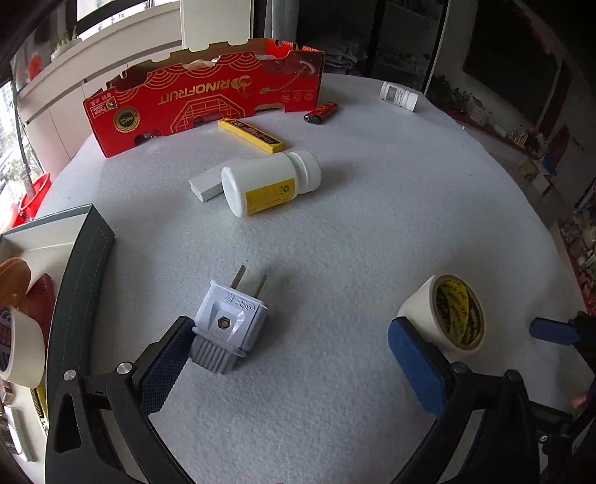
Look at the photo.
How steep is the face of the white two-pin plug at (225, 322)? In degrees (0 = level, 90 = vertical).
9°.
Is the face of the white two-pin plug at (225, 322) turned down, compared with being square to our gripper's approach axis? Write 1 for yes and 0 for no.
0
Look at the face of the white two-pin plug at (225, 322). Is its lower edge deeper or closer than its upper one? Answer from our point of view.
Closer.
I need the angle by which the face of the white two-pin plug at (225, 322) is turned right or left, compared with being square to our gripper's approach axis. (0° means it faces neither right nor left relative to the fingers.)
Left by 3°.
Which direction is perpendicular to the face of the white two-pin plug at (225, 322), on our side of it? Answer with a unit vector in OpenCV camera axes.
(-0.01, -0.47, -0.88)
